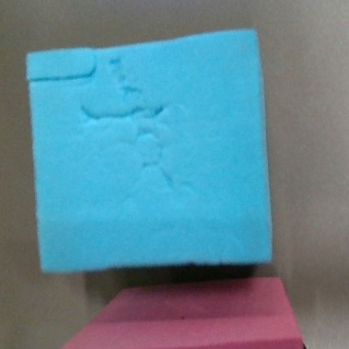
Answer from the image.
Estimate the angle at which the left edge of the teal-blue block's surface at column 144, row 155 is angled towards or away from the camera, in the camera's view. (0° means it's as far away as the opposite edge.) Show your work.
Normal (right, down, forward): [-0.24, -0.03, -0.97]
Result: 18 degrees away
